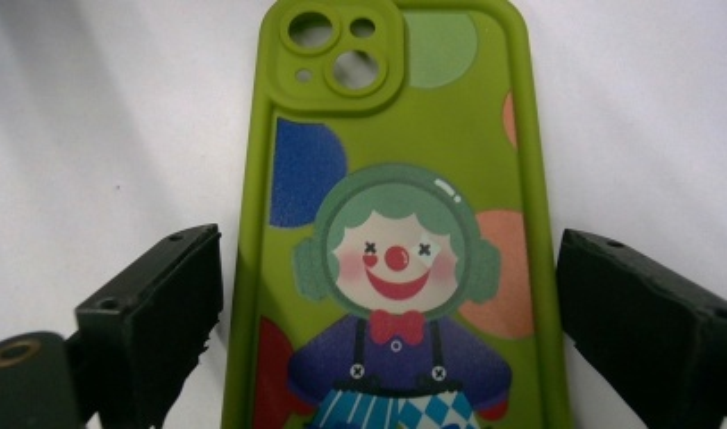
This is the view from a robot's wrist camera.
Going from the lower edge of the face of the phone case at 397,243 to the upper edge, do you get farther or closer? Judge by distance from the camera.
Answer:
Farther
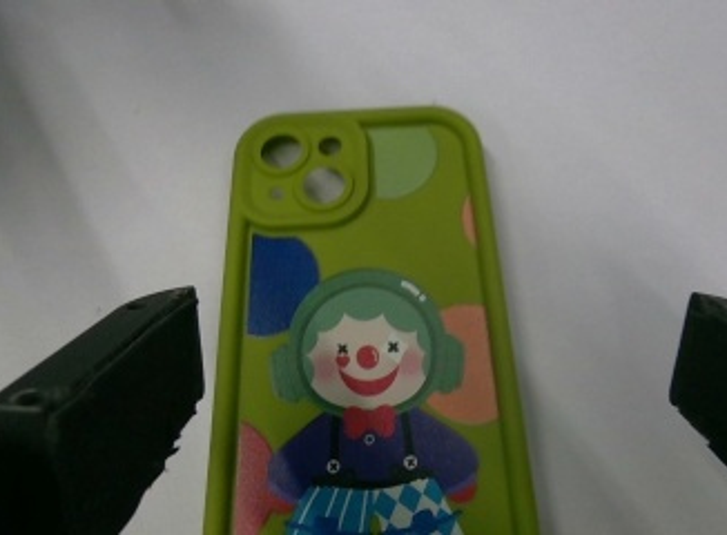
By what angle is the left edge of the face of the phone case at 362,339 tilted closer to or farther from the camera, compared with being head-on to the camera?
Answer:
Farther by 5 degrees
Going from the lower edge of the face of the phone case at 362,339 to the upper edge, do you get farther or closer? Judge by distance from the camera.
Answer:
Farther
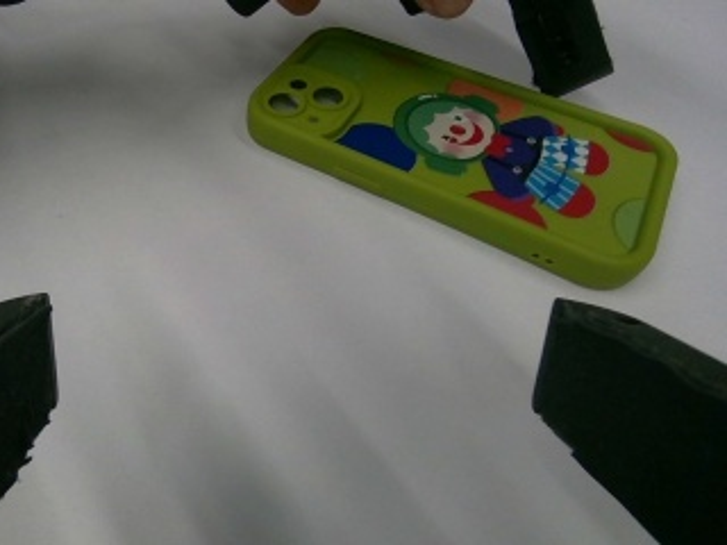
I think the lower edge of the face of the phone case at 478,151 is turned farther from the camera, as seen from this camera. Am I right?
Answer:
No
